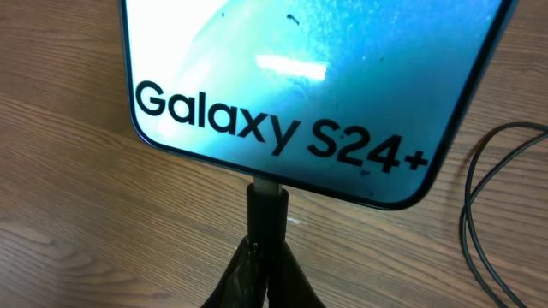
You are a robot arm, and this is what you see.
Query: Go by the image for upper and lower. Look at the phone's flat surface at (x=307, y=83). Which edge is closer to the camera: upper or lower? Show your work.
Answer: Normal (right, down, forward): [-0.21, 0.40, -0.89]
Result: upper
